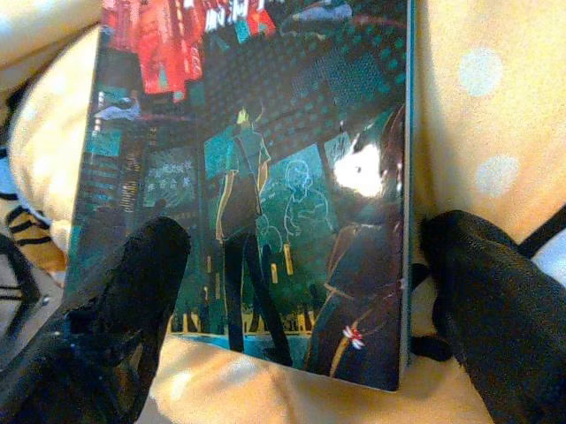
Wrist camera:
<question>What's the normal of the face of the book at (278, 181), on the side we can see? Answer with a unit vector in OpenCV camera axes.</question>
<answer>[-0.60, -0.10, -0.80]</answer>
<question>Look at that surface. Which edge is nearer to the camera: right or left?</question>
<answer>right</answer>
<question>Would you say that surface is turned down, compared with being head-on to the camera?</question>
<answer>no</answer>
